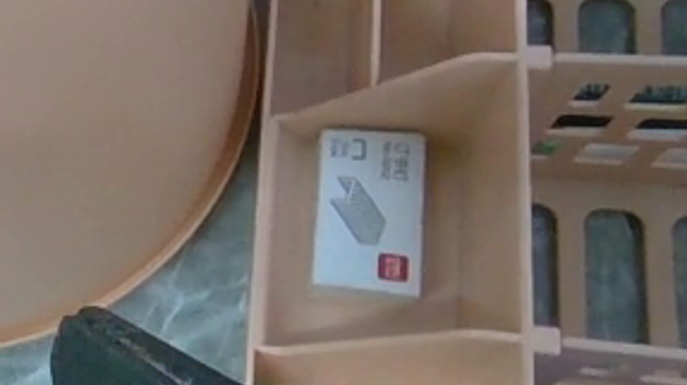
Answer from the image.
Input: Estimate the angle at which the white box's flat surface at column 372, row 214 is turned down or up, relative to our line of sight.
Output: Up by 18 deg.
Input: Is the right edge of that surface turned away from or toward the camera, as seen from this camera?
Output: Away from the camera.
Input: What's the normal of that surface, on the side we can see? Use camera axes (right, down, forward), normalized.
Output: (0.12, -0.32, -0.94)
